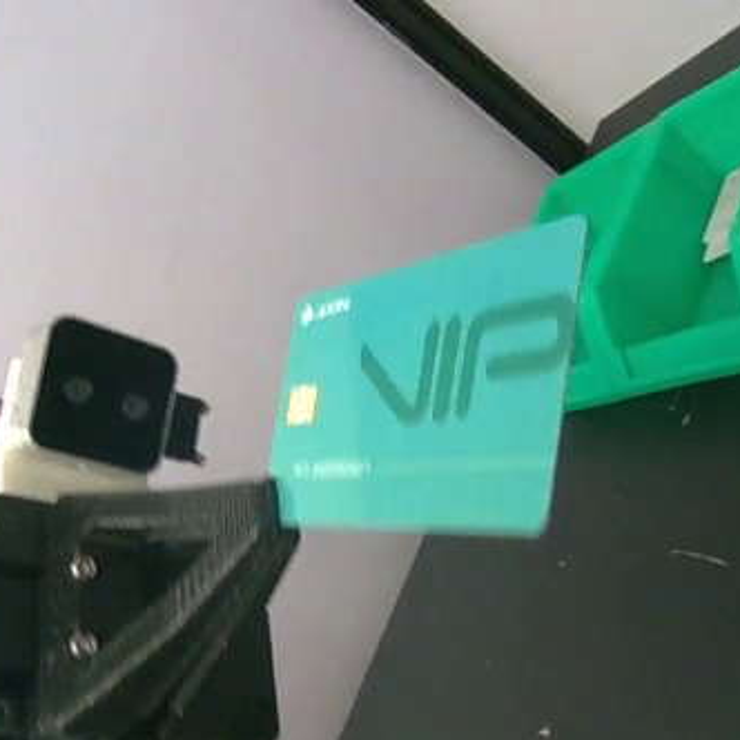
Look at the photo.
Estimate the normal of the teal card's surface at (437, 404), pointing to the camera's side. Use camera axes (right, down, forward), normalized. (-0.76, -0.29, -0.58)
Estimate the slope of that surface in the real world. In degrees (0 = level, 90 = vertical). 22°
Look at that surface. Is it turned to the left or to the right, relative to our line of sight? left
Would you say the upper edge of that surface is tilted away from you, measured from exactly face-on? yes
